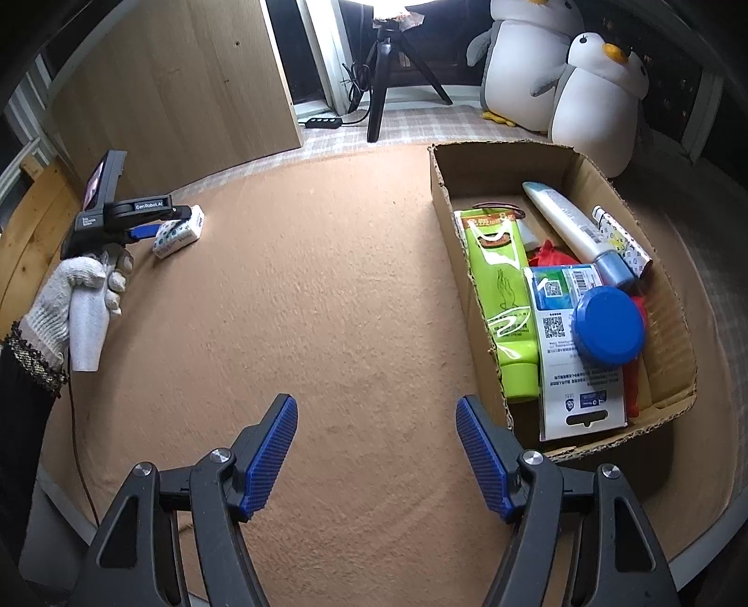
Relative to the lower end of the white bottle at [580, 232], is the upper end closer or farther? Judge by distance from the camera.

farther

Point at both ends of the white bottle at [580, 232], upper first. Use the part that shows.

[525, 180] and [627, 291]

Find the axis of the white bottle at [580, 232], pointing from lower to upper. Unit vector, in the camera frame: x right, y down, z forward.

x=-0.24, y=-0.76, z=0.61

